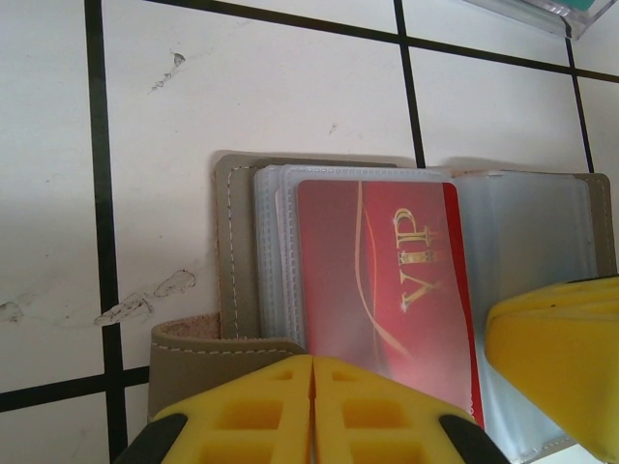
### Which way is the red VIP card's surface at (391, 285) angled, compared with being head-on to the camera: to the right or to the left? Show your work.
Normal (right, down, forward): x=0.39, y=-0.14, z=-0.91
Result: right

